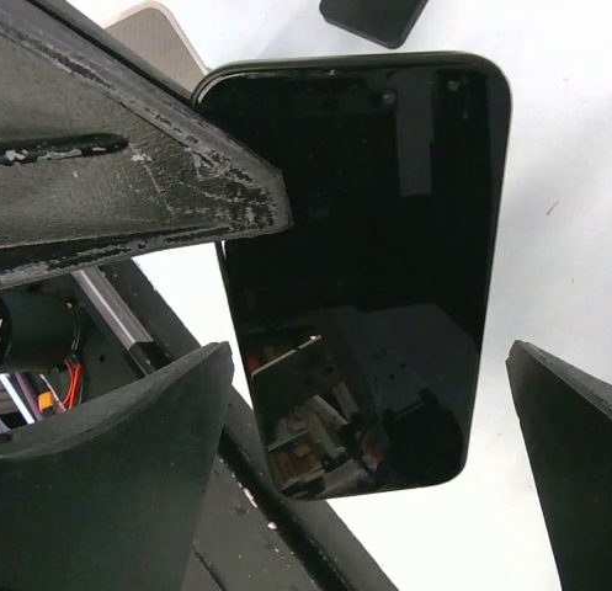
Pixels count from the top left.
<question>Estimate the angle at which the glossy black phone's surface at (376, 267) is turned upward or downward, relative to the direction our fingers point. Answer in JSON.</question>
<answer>{"direction": "up", "degrees": 21}</answer>
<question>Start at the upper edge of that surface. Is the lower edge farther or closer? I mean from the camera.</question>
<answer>Farther.</answer>
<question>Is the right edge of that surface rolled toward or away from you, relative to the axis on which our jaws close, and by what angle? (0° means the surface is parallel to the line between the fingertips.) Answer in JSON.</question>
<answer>{"direction": "away", "degrees": 6}</answer>
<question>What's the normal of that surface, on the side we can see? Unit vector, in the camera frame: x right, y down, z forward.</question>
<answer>[-0.02, 0.48, -0.88]</answer>
